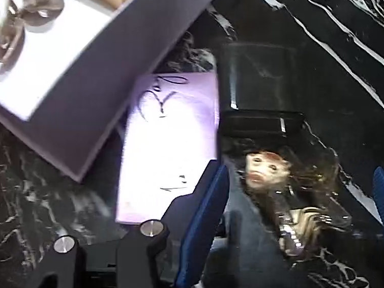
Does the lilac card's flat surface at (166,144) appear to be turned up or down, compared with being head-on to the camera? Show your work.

Normal (right, down, forward): x=-0.12, y=-0.46, z=-0.88
Result: up

